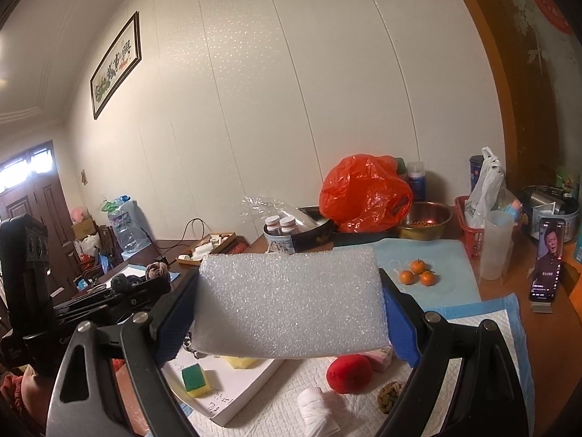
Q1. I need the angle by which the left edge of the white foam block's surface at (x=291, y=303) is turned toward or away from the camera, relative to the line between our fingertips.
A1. Away by 5 degrees

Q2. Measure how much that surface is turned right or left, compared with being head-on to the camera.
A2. Left by 4 degrees

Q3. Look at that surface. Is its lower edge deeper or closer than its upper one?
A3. Closer

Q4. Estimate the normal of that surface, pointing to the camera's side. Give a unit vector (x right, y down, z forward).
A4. [-0.07, -0.51, -0.86]

